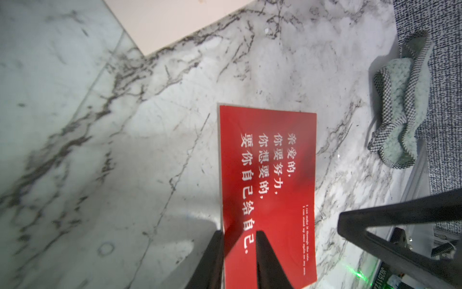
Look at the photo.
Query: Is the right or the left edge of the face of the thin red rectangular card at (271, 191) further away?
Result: right
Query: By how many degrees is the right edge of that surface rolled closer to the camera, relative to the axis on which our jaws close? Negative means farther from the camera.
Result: -32
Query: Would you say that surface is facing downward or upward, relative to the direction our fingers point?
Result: up
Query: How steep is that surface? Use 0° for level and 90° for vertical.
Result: 1°
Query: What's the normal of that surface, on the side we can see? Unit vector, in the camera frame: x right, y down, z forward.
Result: [0.50, 0.05, -0.87]
